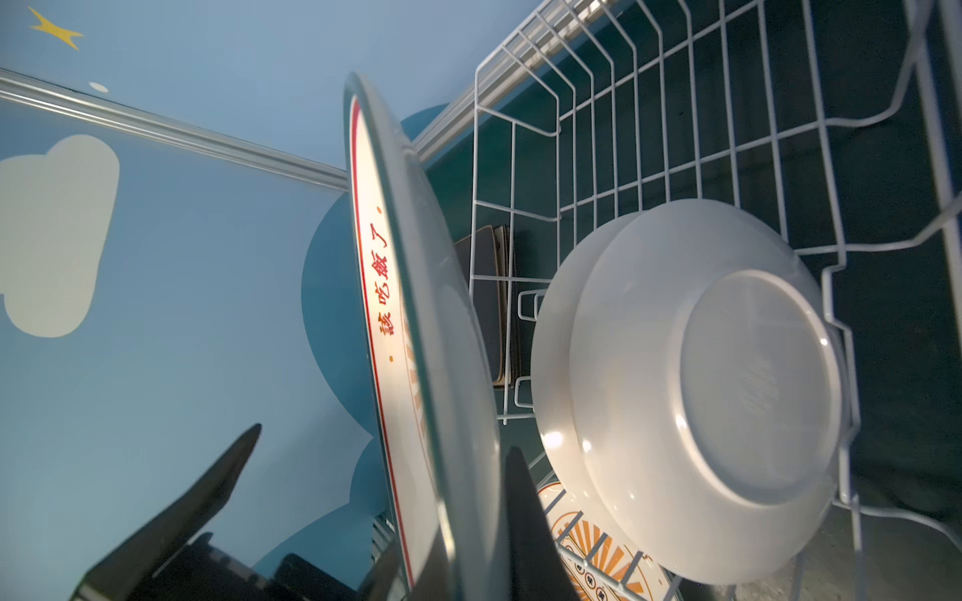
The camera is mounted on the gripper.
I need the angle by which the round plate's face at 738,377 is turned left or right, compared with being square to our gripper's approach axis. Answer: Right by 18 degrees.
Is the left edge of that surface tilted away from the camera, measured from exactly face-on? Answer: No.
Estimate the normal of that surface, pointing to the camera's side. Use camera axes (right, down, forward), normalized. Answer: x=0.24, y=-0.10, z=-0.96
